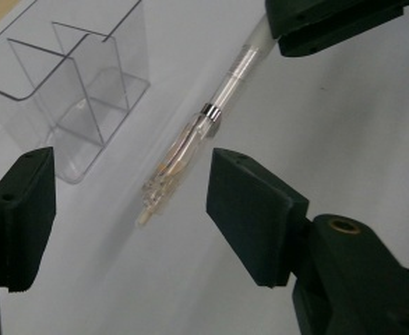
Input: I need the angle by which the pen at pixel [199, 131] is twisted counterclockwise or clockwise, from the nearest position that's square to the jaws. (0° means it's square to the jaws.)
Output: CW by 34 deg
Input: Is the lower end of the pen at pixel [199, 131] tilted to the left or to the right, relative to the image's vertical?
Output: left
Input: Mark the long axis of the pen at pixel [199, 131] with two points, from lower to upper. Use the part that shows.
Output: [135, 222] and [275, 21]
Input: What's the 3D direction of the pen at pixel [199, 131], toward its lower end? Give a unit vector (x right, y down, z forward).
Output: (-0.57, 0.82, -0.03)
